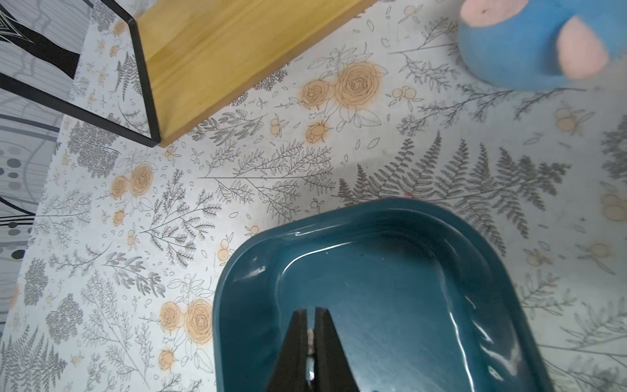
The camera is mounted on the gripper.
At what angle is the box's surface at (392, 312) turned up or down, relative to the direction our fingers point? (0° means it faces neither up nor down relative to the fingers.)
Up by 36 degrees
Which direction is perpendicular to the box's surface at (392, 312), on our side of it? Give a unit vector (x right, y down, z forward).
x=-0.30, y=-0.16, z=-0.94
